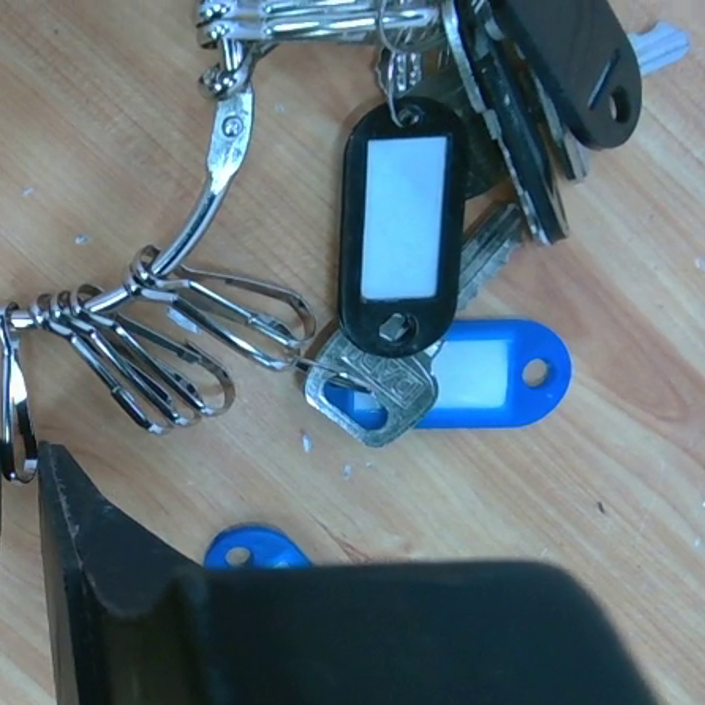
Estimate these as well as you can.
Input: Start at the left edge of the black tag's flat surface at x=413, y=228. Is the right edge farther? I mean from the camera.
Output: Yep
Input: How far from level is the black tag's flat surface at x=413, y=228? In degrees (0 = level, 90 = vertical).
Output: 1°
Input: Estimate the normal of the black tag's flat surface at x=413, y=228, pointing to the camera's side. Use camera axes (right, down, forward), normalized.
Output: (0.35, 0.20, -0.91)
